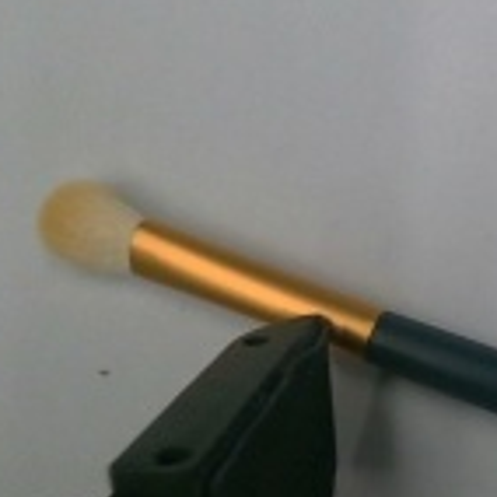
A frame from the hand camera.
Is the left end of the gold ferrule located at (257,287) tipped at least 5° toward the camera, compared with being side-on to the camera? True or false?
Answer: False.
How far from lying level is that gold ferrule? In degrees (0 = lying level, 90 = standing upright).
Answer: 0°.
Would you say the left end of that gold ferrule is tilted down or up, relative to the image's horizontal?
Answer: Up.
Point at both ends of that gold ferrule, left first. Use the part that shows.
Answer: (128,247) and (374,323)
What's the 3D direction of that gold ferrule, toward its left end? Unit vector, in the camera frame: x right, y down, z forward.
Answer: (-0.89, -0.27, 0.37)
